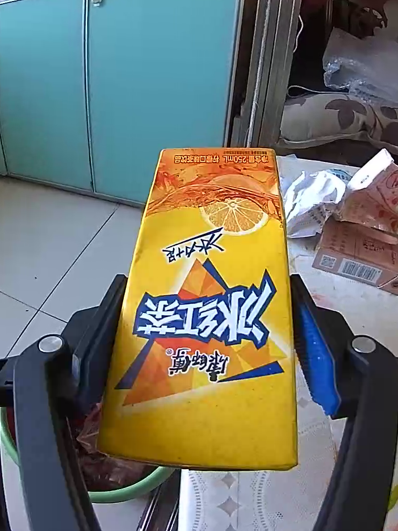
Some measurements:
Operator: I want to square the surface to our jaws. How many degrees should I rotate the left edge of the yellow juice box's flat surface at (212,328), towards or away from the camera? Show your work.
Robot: Normal (right, down, forward): (-0.08, -0.58, -0.81)
Line between the fingertips: (1.00, 0.01, -0.01)
Result: Turn it towards the camera by 4°
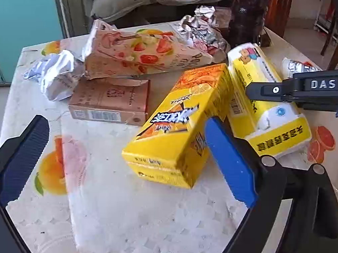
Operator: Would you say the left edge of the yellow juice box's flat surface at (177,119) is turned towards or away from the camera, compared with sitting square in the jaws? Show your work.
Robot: Normal (right, down, forward): (-0.28, -0.71, -0.64)
Line between the fingertips: (0.98, -0.03, 0.21)
Result: Away
